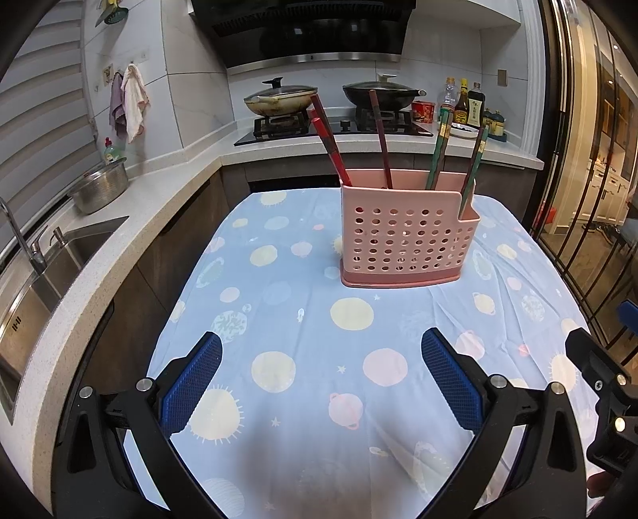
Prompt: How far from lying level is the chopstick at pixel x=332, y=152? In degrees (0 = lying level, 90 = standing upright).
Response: 67°

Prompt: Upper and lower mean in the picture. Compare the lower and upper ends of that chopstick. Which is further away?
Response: Lower

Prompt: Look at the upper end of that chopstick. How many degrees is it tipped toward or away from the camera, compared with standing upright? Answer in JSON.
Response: {"direction": "toward", "degrees": 12}

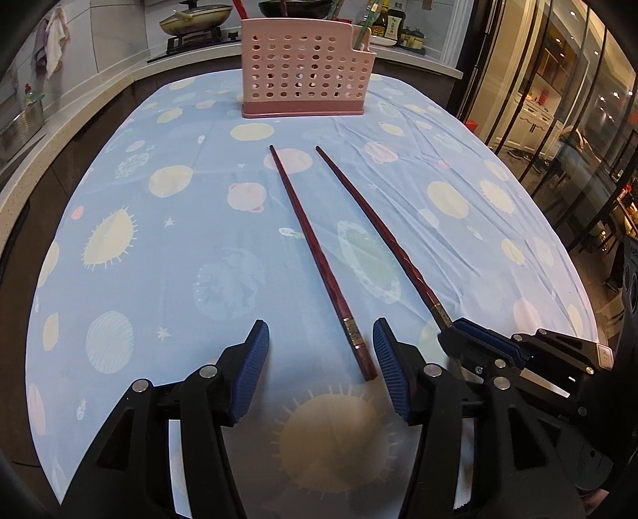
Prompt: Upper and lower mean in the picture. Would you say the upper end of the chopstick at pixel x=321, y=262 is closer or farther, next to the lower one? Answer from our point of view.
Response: Farther

